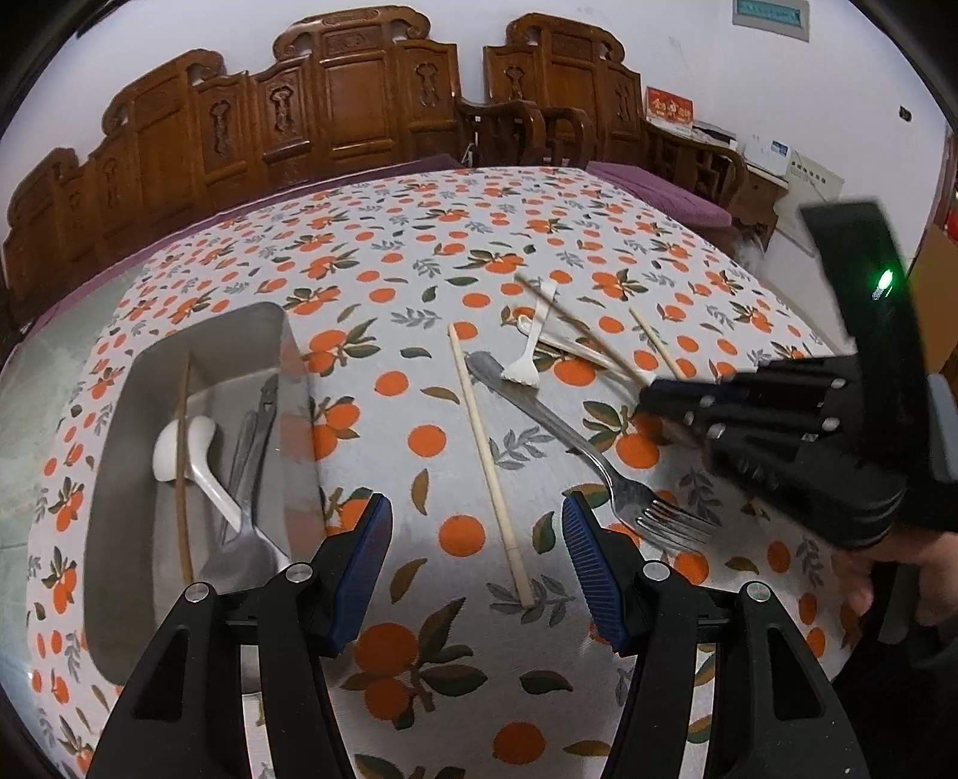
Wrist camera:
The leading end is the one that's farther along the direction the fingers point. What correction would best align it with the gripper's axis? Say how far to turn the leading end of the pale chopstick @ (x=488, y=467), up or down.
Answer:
turn it 35° down
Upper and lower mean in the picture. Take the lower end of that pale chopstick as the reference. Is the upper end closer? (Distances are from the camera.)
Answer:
no
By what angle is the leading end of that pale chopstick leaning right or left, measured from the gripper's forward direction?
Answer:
15° left
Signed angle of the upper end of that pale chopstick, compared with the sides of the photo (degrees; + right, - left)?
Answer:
-16
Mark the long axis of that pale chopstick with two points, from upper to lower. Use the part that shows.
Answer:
(x=449, y=324) and (x=528, y=608)
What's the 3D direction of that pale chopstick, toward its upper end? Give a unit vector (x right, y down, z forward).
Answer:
(-0.22, -0.72, 0.66)
